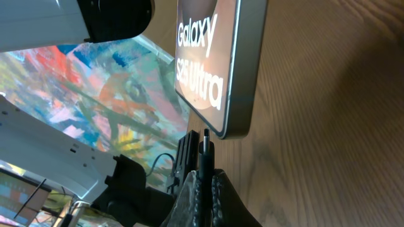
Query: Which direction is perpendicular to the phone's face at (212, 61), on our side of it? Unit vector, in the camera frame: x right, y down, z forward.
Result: (-0.95, 0.04, -0.32)
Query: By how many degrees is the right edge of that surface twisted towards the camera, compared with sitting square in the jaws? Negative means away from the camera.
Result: 71
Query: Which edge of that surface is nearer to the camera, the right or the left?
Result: Right
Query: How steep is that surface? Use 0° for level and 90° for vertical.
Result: 33°
